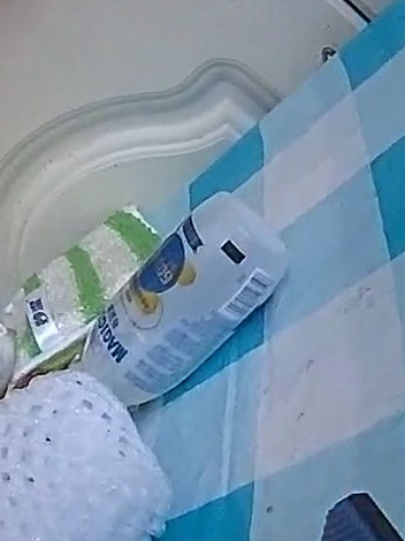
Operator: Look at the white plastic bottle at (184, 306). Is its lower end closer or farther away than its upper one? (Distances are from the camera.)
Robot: Farther away
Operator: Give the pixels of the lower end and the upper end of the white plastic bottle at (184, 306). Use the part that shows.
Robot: (103, 391) and (263, 220)
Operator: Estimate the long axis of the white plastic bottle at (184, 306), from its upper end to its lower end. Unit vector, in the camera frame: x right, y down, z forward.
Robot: [-0.65, 0.70, 0.29]
